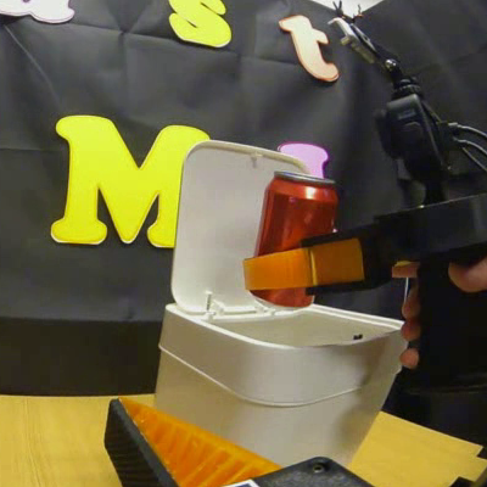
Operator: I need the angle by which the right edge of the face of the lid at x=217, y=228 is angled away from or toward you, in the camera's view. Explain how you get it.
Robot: Normal (right, down, forward): x=0.57, y=0.10, z=-0.81
Result: 31° away
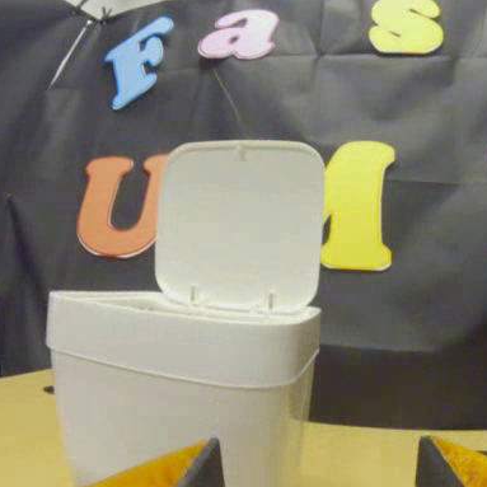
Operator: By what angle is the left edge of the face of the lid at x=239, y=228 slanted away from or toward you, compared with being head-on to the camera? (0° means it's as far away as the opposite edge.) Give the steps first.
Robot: Normal (right, down, forward): x=-0.30, y=-0.01, z=-0.95
Result: 18° away
